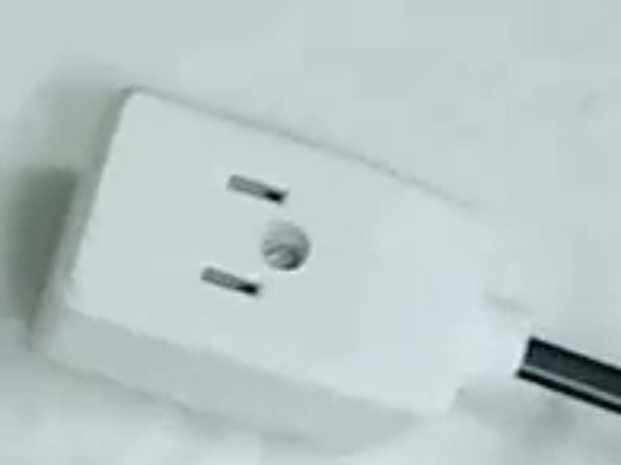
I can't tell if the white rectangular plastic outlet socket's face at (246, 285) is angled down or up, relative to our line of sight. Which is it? up
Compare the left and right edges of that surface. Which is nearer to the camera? the left edge
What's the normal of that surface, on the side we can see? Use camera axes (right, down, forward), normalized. (0.29, -0.40, -0.87)
